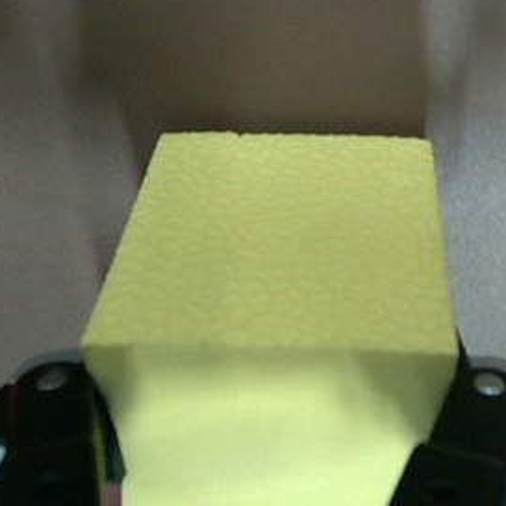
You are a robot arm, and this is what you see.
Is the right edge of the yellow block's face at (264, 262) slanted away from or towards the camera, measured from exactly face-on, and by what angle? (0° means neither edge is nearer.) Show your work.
Normal (right, down, forward): [-0.05, -0.71, -0.70]
Result: 3° towards
